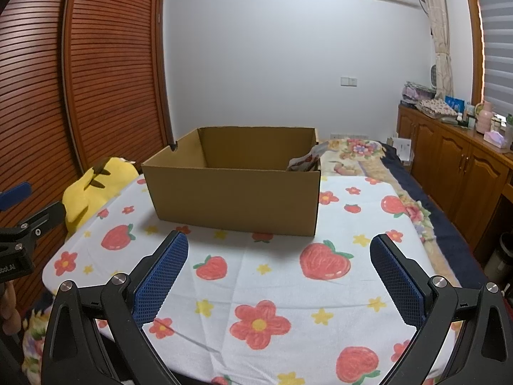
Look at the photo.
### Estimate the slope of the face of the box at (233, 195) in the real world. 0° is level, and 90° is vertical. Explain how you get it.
Normal (right, down, forward): [-0.21, 0.56, -0.80]
Up: [-0.06, -0.86, -0.51]
Result: 86°.

